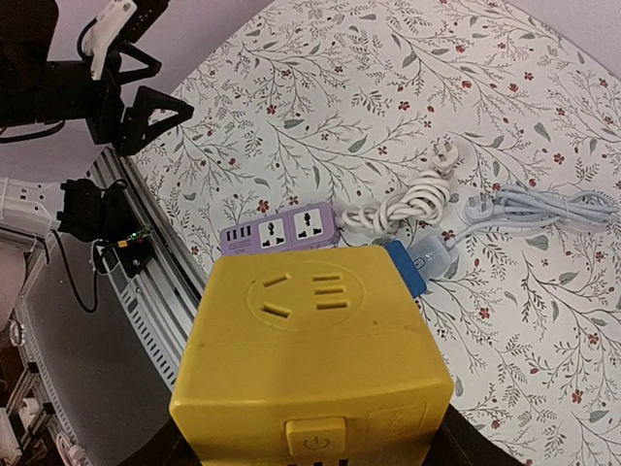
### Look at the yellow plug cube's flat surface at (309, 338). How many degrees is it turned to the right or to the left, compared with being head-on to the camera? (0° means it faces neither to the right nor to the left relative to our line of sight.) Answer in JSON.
{"direction": "left", "degrees": 2}

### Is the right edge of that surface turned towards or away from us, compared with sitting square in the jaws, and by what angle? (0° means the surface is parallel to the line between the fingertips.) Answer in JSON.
{"direction": "none", "degrees": 0}

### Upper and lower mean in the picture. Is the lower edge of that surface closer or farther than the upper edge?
closer

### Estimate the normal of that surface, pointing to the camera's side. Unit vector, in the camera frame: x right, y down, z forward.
[-0.02, -0.87, -0.48]

